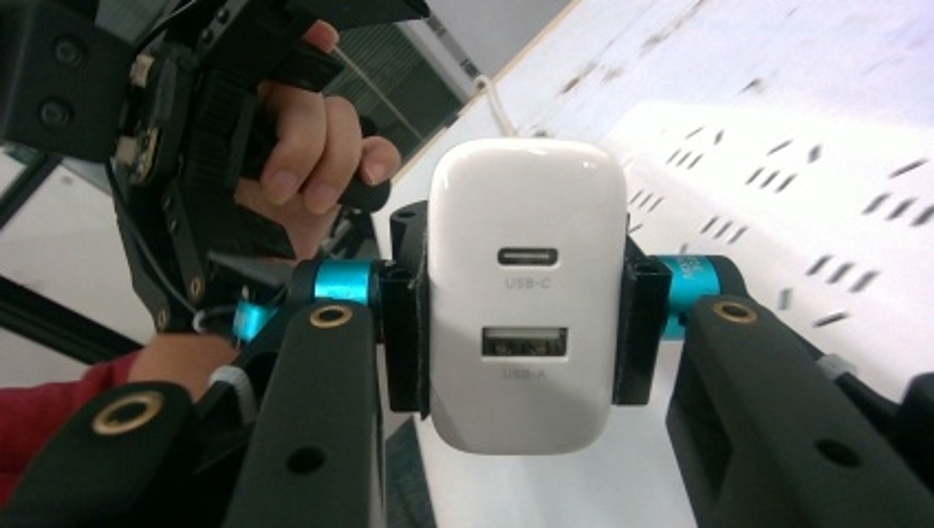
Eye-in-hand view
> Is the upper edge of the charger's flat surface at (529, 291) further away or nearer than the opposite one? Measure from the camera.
Nearer.
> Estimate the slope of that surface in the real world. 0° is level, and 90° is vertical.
70 degrees.
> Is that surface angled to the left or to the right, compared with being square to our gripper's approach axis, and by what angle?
1 degree right.
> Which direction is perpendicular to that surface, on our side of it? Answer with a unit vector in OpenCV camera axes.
(0.02, 0.23, -0.97)
